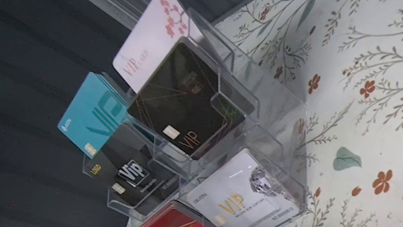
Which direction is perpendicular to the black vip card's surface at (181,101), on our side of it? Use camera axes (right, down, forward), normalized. [-0.38, 0.60, -0.70]
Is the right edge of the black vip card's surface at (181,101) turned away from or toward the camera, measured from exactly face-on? Toward.
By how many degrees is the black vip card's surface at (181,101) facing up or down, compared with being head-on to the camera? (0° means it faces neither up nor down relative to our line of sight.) 40 degrees down.
